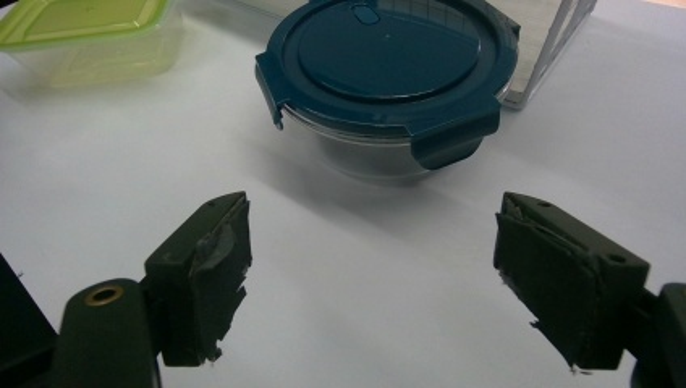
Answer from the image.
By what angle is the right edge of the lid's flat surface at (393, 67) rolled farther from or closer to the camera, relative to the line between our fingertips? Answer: Closer to the camera by 5°.
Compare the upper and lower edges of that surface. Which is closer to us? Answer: The lower edge.
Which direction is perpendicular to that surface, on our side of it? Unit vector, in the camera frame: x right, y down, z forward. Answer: [-0.08, -0.54, -0.84]
